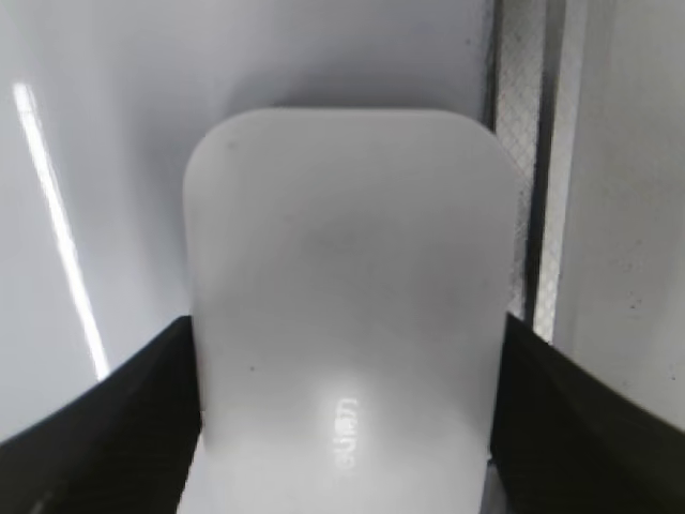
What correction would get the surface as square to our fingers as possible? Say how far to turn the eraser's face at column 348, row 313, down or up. turn it 10 degrees down
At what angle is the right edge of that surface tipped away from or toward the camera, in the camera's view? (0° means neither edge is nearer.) 0 degrees
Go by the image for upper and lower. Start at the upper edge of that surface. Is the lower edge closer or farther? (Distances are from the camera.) farther
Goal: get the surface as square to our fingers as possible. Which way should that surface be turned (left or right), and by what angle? turn it 2 degrees right
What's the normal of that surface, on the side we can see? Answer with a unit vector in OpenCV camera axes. (-0.01, 0.29, -0.96)
